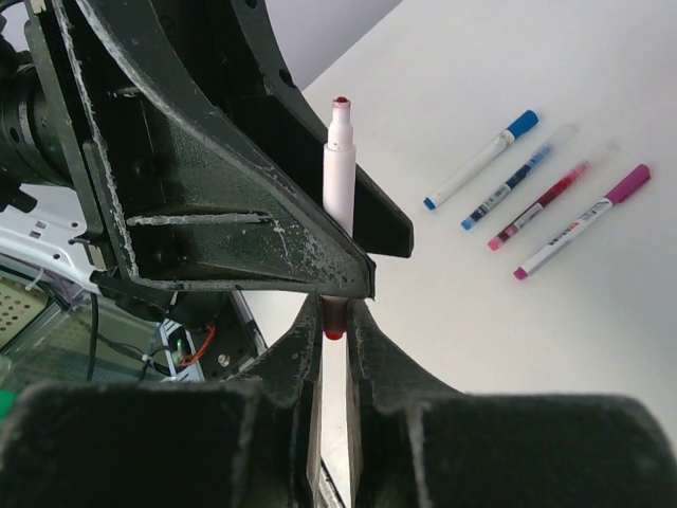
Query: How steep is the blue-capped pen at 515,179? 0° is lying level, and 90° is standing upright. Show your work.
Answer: Ends: left 464,228; right 573,124
Axis, right to left (right, down, forward): x=-0.73, y=0.68, z=-0.02
Up: x=-0.47, y=-0.46, z=-0.76
Result: 3 degrees
